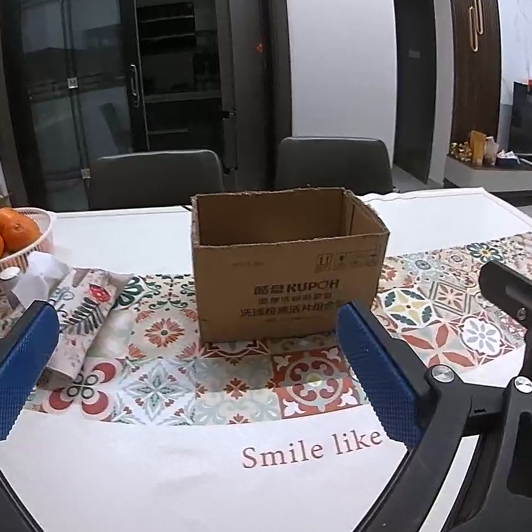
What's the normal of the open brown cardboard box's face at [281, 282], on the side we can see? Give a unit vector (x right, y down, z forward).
[0.15, 0.57, -0.81]

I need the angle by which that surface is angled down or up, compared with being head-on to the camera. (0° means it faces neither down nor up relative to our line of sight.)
Down by 38 deg.

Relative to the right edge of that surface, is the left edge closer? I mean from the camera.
Yep.

